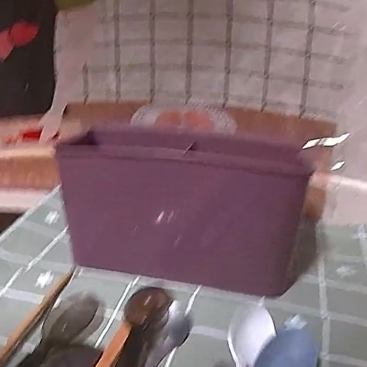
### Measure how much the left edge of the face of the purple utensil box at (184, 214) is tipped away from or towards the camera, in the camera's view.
15 degrees away from the camera.

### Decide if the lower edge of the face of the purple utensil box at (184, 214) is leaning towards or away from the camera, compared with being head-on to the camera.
Away from the camera.

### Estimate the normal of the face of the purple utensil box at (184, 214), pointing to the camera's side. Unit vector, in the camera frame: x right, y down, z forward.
(-0.24, 0.34, -0.91)

